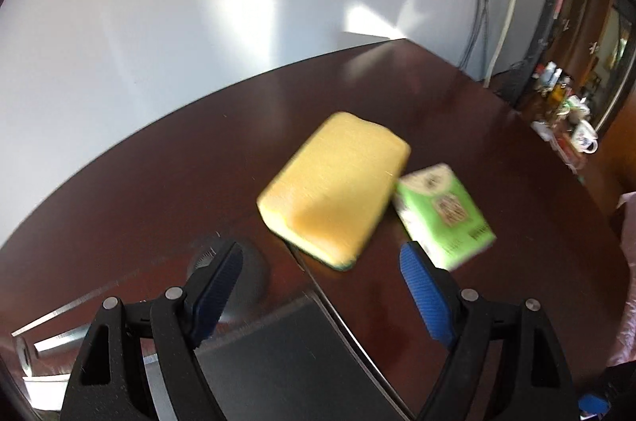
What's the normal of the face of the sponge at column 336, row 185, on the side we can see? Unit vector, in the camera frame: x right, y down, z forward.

(-0.03, -0.43, -0.90)

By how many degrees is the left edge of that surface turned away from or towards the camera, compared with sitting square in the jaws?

2 deg away

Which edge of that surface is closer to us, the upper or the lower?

lower

